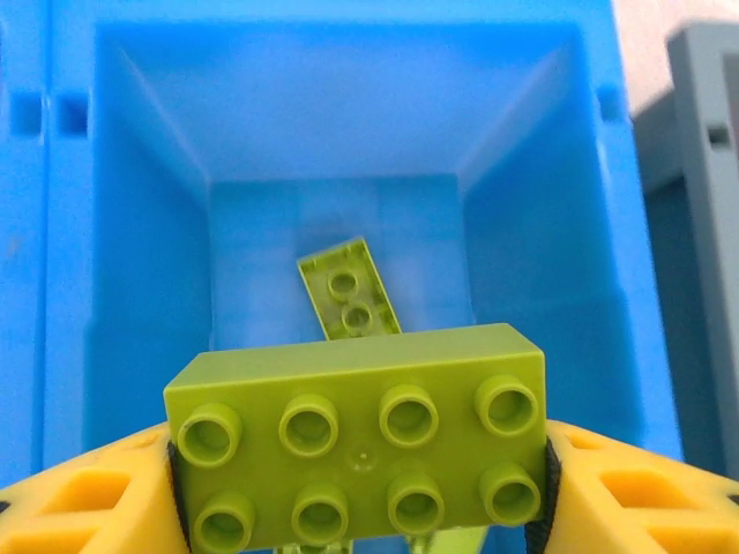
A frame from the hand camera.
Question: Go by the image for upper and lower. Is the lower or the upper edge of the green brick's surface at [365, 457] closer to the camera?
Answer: the upper edge

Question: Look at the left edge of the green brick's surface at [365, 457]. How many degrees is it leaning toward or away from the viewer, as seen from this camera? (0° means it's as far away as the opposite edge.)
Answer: toward the viewer by 3°

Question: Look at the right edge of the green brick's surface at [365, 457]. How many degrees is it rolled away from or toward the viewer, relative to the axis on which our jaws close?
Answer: away from the viewer by 3°

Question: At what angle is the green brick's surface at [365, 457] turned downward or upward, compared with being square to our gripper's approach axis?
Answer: upward by 18°

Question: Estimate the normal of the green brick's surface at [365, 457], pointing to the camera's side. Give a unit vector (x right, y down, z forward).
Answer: [0.06, 0.14, -0.99]

